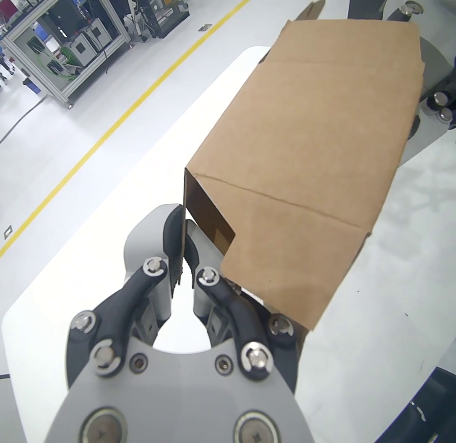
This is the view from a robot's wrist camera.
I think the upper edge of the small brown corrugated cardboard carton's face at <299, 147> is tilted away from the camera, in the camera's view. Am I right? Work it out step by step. Normal (right, down, forward): [-0.14, -0.38, -0.92]
Result: Yes
